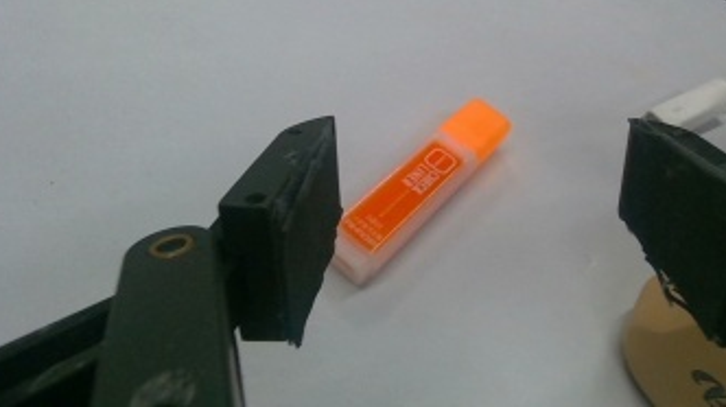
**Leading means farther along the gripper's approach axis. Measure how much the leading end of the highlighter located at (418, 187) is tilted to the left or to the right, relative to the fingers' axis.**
36 degrees right

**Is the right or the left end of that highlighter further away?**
right

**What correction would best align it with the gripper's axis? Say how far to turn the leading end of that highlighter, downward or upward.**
turn it 21 degrees down

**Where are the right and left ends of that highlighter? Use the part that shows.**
(497, 110) and (337, 267)

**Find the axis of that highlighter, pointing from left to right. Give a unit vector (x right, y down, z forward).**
(0.64, -0.58, 0.50)

